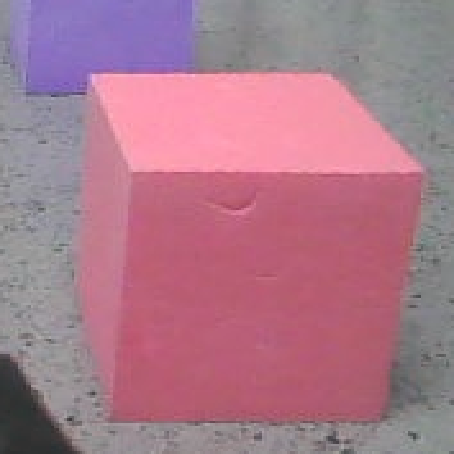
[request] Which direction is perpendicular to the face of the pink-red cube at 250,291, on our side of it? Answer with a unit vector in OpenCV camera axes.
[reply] x=0.21, y=0.45, z=-0.87
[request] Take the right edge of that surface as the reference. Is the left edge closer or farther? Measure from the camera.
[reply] Closer.
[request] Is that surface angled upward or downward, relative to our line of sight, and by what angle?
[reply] Down by 31°.
